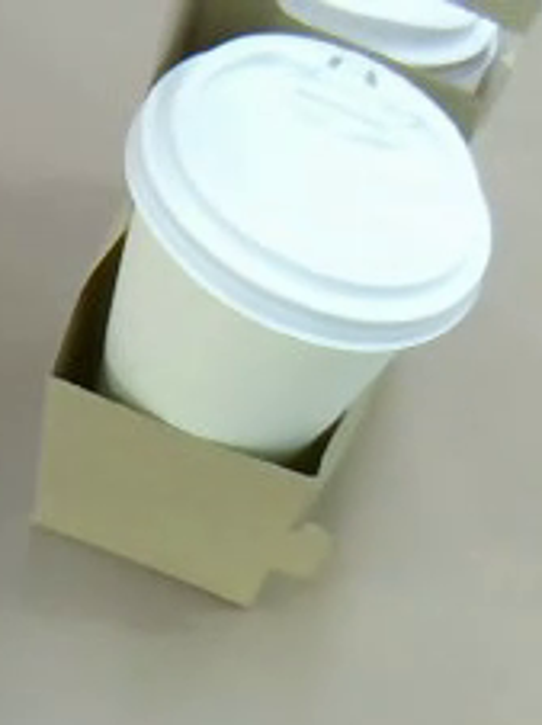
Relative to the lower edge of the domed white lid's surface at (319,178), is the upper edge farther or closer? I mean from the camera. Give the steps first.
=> Normal (right, down, forward): (0.27, -0.46, -0.85)
Result: farther
